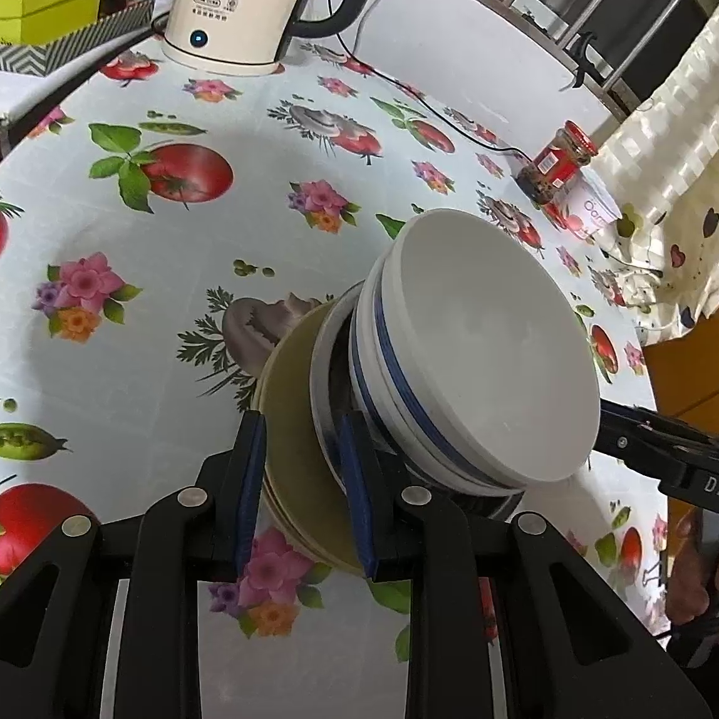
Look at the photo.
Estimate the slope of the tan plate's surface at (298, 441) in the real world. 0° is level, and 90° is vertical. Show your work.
Normal (right, down, forward): x=0.52, y=-0.34, z=-0.79
Up: x=0.47, y=-0.39, z=-0.79
Result: 4°
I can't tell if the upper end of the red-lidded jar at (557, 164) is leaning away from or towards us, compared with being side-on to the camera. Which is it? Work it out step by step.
Ends: upper (585, 133); lower (528, 196)
Axis, lower to upper (right, down, forward): x=0.45, y=-0.41, z=-0.79
Result: towards us
